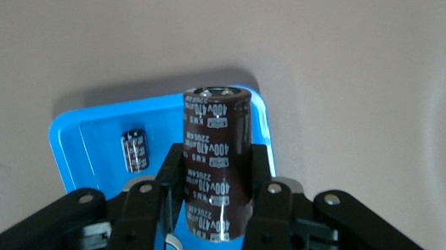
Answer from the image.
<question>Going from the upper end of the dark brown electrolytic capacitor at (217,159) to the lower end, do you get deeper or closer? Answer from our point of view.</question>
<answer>deeper</answer>
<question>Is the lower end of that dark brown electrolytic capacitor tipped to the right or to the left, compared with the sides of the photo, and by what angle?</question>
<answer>1° left</answer>
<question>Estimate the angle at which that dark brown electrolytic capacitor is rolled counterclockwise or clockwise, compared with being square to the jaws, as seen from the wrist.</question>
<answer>2° CW</answer>
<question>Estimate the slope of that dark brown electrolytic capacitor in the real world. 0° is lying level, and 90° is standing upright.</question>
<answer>13°</answer>
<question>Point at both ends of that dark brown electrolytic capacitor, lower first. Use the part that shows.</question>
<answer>(216,241) and (218,87)</answer>
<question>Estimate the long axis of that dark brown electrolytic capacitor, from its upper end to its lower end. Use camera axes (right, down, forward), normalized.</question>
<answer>[-0.01, 0.97, 0.25]</answer>
